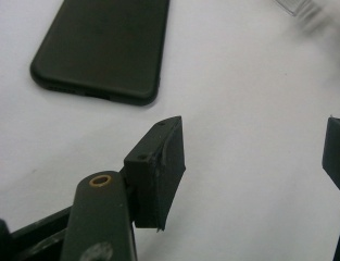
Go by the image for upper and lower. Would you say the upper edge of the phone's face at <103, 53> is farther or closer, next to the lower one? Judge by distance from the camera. farther
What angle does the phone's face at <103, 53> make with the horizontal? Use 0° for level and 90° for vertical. 1°
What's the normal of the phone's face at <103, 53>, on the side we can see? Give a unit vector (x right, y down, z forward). x=0.19, y=-0.45, z=-0.87
